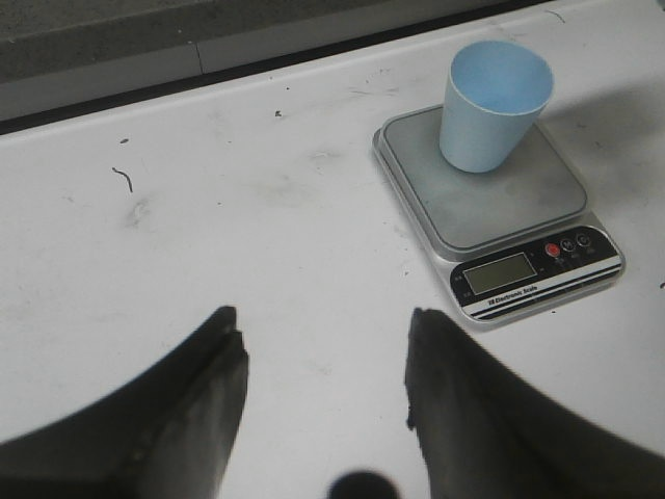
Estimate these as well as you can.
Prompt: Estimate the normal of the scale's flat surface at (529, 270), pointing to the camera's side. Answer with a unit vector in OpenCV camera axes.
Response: [0.10, -0.32, -0.94]

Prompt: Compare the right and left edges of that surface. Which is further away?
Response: right

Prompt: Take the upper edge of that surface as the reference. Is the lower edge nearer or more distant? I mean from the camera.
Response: nearer

